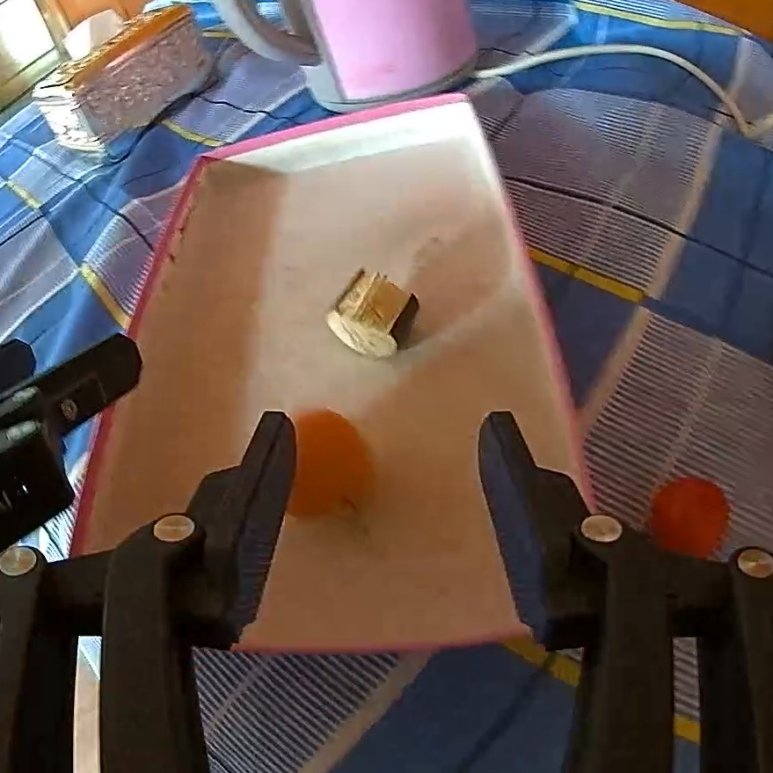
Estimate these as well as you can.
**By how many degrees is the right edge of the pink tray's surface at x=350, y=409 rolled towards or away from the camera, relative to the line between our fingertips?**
13° towards

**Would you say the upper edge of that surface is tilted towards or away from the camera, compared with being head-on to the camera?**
away

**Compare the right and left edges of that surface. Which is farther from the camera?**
left

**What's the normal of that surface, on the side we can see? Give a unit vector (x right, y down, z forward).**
x=-0.22, y=-0.53, z=-0.82

